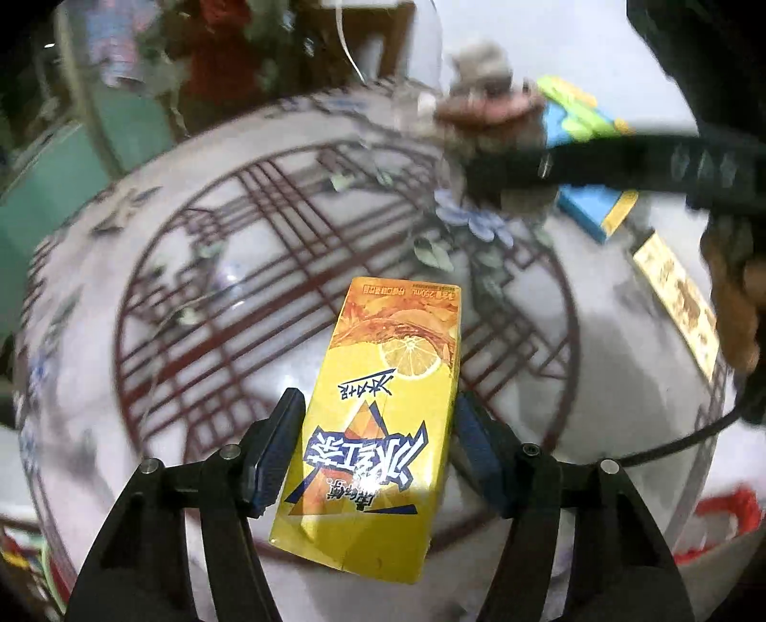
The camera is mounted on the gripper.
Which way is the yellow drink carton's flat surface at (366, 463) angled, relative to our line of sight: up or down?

up

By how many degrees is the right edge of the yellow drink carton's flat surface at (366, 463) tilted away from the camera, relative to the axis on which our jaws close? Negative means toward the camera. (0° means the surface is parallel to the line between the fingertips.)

-6

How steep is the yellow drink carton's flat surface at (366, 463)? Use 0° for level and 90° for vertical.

16 degrees

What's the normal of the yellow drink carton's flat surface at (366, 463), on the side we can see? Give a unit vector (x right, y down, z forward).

[-0.07, -0.68, -0.73]

